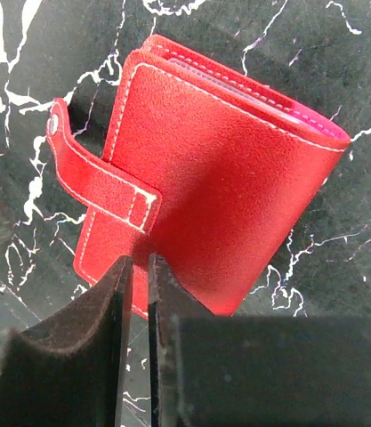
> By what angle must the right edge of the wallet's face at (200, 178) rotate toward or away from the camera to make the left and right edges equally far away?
Turn it 15 degrees away from the camera.
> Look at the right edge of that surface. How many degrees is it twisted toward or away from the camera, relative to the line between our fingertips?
20 degrees toward.
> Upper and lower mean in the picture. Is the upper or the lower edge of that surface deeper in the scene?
Lower.
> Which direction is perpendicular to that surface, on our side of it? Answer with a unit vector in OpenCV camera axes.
[-0.27, 0.48, -0.84]
